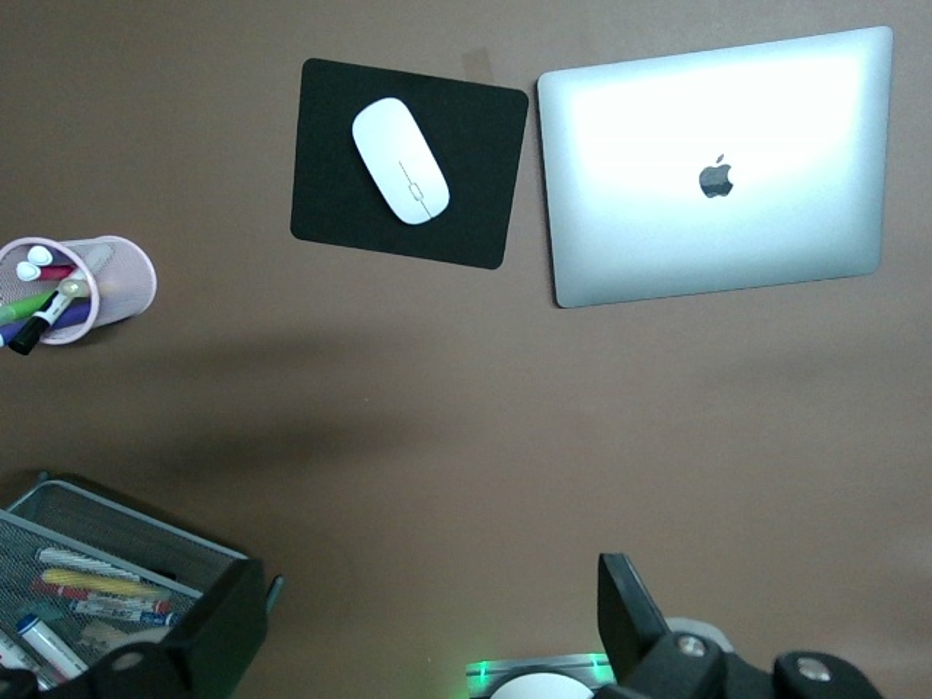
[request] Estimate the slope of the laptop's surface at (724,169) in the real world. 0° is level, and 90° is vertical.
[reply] 1 degree
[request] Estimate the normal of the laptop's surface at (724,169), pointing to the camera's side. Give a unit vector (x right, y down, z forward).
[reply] (-0.04, 0.24, -0.97)
